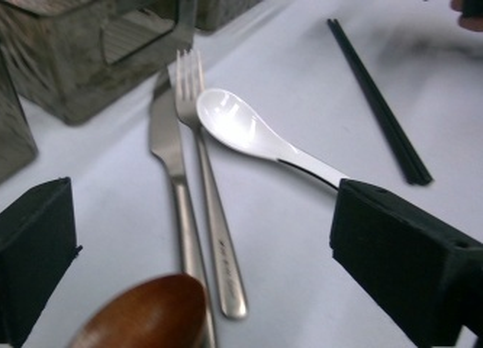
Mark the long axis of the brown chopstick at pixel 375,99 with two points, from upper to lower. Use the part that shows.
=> 330,18 and 423,185
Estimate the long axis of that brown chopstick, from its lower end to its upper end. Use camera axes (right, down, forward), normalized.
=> x=-0.05, y=-0.76, z=0.65
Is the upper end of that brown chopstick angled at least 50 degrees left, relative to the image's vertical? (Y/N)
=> N
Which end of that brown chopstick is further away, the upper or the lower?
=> upper
